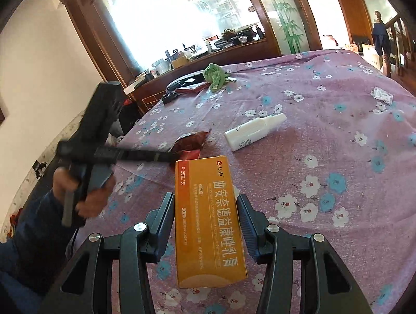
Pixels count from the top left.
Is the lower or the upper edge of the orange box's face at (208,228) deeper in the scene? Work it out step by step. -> Normal (right, down, forward): x=-0.04, y=-0.65, z=-0.76
Result: the upper edge
